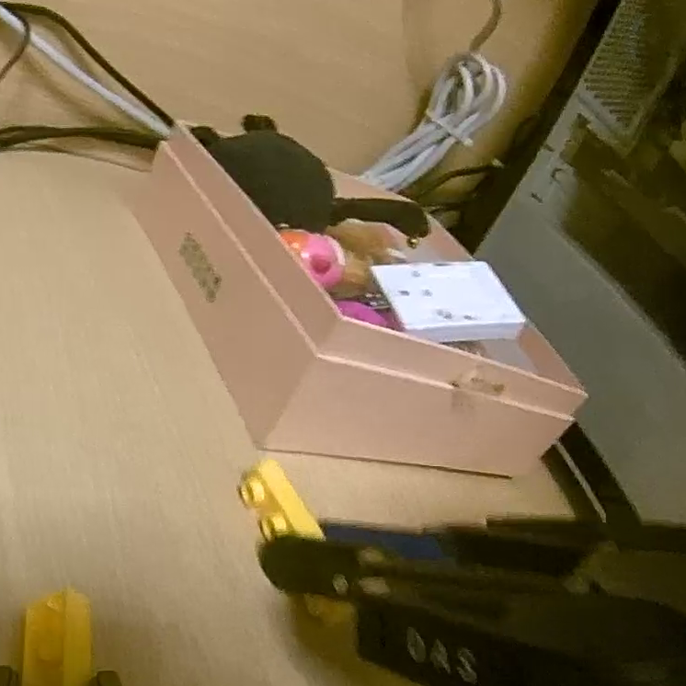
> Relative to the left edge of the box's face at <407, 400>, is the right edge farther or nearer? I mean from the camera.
farther
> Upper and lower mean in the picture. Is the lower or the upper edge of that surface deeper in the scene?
lower
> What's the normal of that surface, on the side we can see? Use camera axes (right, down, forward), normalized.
(0.46, 0.59, -0.66)
